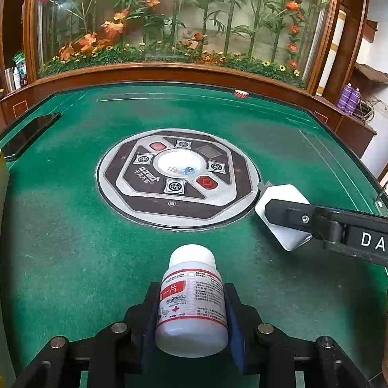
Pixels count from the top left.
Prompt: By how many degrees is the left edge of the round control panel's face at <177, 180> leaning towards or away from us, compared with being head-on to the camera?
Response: 5 degrees towards

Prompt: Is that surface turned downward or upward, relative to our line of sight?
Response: up

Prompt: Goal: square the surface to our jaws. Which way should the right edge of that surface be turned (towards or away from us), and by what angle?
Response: turn it 5 degrees towards us

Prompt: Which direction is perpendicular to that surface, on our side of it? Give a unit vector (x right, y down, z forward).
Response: (0.12, -0.73, -0.68)

